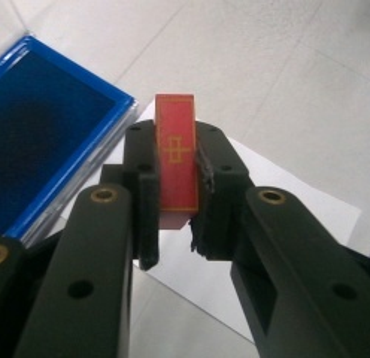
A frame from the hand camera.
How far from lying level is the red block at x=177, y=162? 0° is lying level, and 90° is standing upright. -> 9 degrees.
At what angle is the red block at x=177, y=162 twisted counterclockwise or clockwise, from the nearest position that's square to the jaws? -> 2 degrees counterclockwise.
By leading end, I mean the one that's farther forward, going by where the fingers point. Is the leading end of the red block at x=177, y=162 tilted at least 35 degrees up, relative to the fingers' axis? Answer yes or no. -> Yes.
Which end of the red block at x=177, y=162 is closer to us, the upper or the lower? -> Lower.
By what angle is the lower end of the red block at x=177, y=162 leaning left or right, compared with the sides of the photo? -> 4 degrees right.
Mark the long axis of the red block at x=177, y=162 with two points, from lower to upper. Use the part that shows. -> x=181, y=228 and x=173, y=93
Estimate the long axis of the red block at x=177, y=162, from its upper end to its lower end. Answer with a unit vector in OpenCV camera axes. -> (0.06, 0.97, -0.23)
